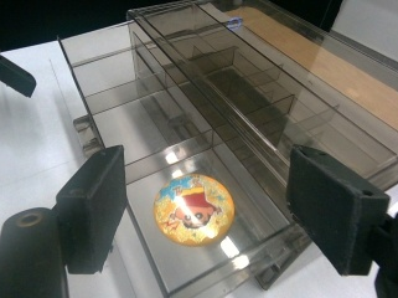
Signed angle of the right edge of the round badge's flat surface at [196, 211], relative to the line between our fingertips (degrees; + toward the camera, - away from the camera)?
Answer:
1
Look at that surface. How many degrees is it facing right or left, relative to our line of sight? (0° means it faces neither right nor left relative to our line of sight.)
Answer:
2° right.
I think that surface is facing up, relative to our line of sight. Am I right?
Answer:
Yes.
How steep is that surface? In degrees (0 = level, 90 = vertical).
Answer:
3°.
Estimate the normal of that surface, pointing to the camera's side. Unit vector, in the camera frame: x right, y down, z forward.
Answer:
(0.04, -0.61, -0.79)
